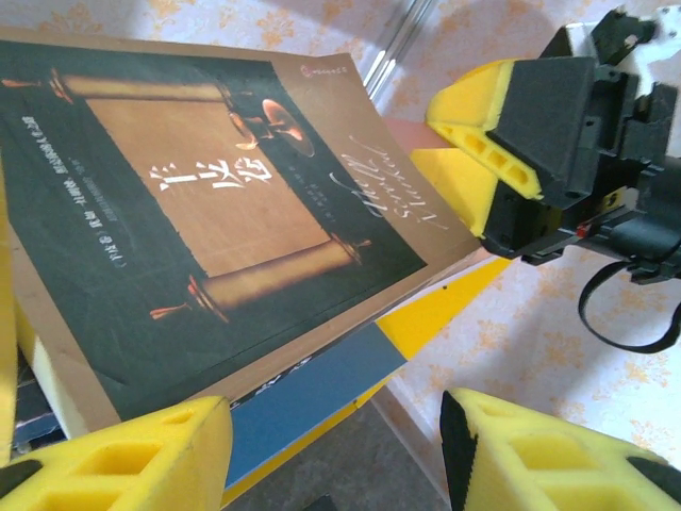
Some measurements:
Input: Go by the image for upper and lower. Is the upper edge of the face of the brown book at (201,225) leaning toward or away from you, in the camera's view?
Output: Away.
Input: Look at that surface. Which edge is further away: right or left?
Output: Right.
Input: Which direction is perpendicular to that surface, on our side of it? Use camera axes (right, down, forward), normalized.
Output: x=0.51, y=-0.55, z=-0.66
